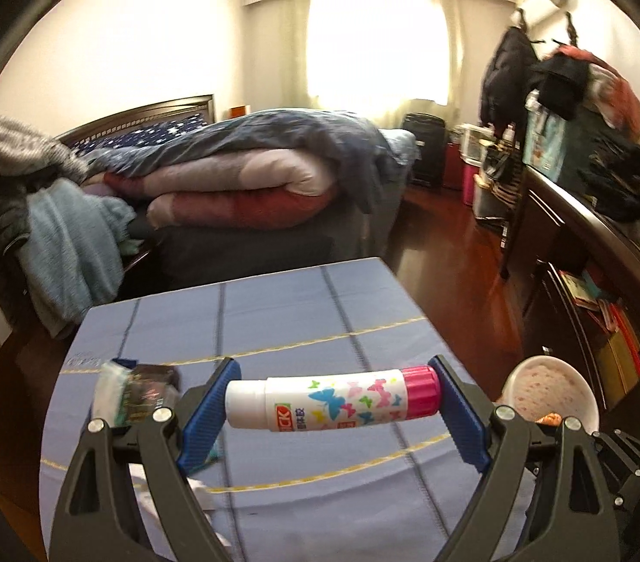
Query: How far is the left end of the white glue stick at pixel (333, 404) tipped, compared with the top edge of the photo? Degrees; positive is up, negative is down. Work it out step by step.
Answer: Ends: left (225, 407); right (441, 387)
Result: -5
